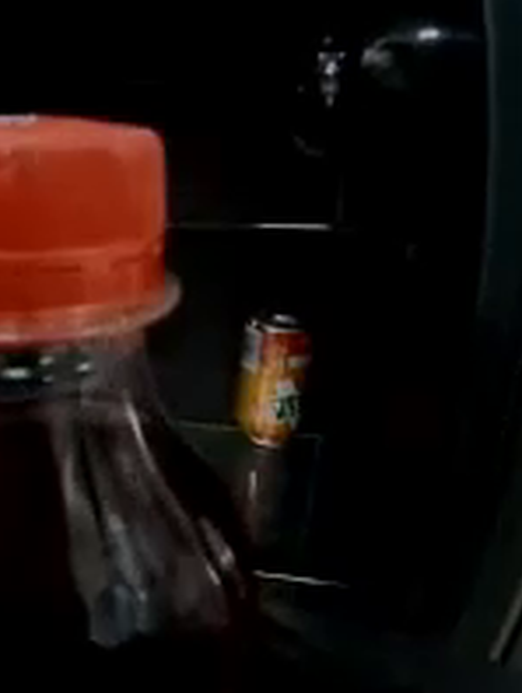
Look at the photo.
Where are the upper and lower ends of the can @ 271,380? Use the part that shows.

279,315 and 261,445

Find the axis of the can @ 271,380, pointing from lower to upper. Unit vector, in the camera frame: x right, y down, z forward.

(0.10, -0.96, -0.28)

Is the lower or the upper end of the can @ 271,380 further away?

The lower end.

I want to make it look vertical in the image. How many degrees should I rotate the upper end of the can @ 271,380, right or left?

Turn it 7° left.

